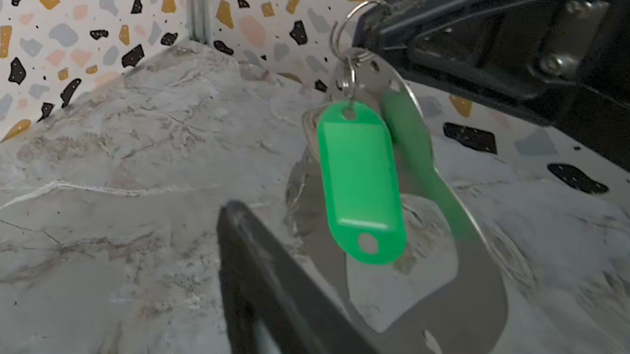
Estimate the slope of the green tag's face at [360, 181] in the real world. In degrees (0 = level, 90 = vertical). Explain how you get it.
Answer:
Normal (right, down, forward): (0.14, -0.18, -0.97)
Up: (0.09, -0.76, -0.64)
Result: 39°
